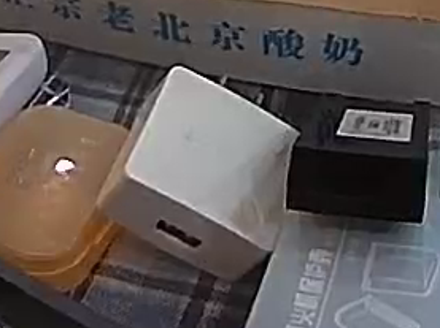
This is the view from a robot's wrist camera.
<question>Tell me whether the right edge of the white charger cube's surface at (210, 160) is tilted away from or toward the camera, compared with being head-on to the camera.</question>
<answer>Away.</answer>
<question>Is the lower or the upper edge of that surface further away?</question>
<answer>Upper.</answer>
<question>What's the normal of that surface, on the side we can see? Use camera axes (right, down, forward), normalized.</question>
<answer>(0.43, -0.55, -0.72)</answer>
